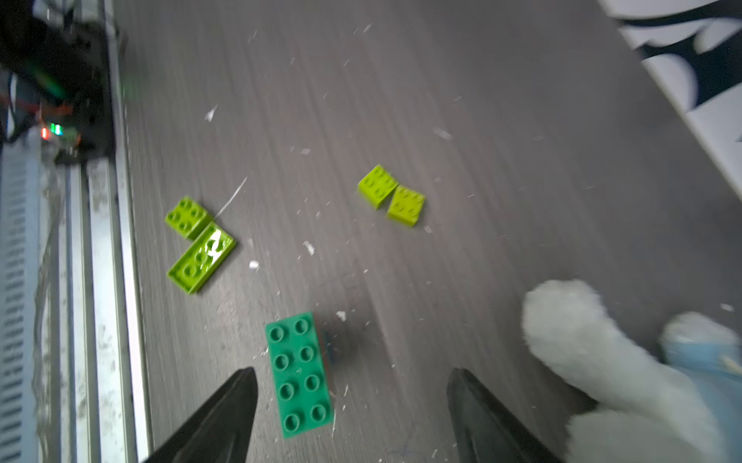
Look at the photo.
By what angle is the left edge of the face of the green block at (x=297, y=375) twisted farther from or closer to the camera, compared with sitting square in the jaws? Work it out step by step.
Normal (right, down, forward): [0.13, -0.30, -0.94]
Line between the fingertips: [1.00, 0.01, 0.05]
Result: Closer by 5 degrees
